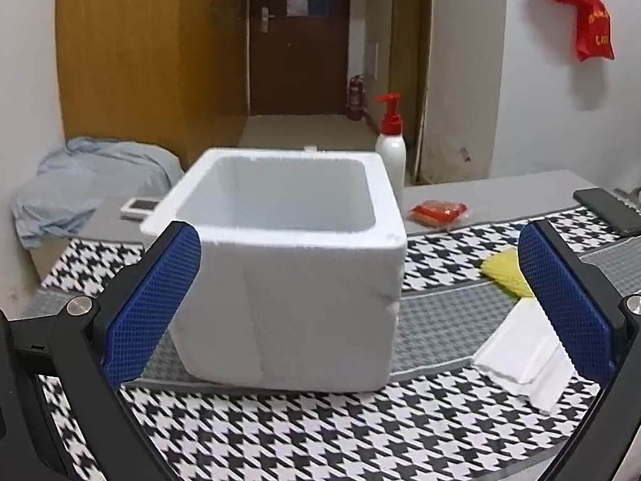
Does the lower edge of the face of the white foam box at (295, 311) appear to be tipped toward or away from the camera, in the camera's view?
Away from the camera.

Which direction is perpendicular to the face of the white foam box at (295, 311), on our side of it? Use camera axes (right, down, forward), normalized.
[-0.02, 0.54, -0.84]

